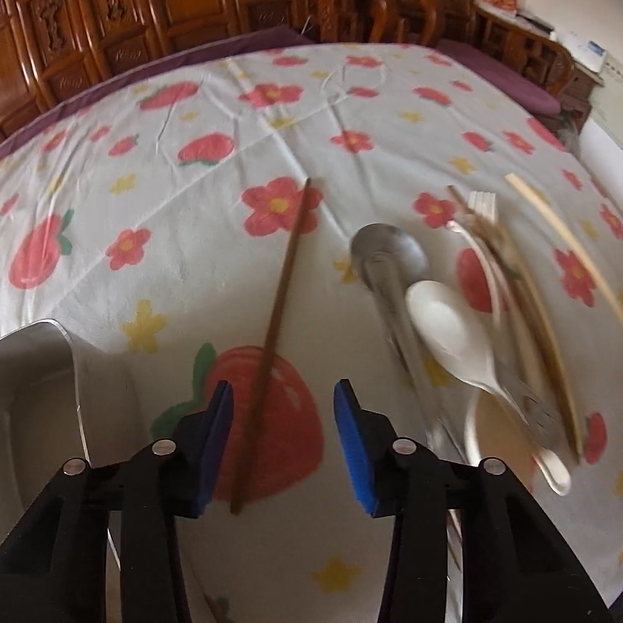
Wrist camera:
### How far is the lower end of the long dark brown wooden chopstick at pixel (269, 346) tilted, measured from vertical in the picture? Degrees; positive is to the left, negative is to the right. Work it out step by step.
Ends: lower (232, 513); upper (308, 178)
Result: 13

